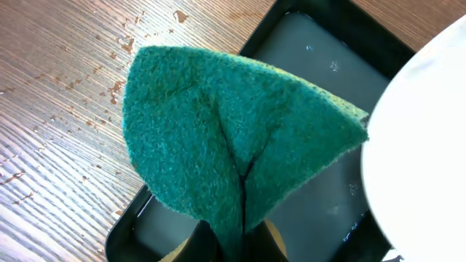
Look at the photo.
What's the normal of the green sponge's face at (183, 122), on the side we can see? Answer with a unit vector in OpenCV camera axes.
(-0.09, 0.07, -0.99)
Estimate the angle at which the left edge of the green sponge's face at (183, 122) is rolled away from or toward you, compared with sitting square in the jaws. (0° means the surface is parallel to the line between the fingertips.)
5° away
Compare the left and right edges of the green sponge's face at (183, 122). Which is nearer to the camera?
right
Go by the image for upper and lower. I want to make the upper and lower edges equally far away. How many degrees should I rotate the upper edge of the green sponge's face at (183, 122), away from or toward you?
turn it 2° away from me
